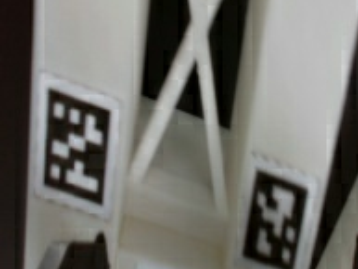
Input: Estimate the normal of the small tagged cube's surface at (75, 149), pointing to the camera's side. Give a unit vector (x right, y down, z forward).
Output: (-0.05, 0.37, -0.93)
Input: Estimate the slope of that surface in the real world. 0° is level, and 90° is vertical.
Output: 2°
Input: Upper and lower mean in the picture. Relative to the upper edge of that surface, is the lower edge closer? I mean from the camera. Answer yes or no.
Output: no
